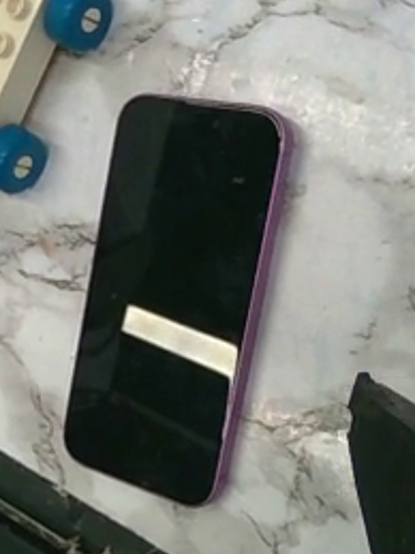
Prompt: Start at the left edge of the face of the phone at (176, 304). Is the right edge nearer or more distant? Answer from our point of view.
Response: nearer

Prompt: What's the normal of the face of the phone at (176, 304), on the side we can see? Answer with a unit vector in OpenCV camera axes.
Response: (-0.46, -0.02, -0.89)

